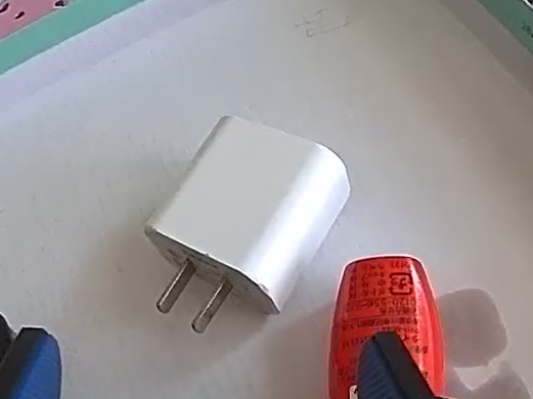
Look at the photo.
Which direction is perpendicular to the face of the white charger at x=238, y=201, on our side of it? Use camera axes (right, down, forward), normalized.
[-0.20, -0.51, -0.84]
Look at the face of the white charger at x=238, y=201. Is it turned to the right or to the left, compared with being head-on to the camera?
Left
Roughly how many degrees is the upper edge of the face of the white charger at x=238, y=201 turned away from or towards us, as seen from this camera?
Away by 31°
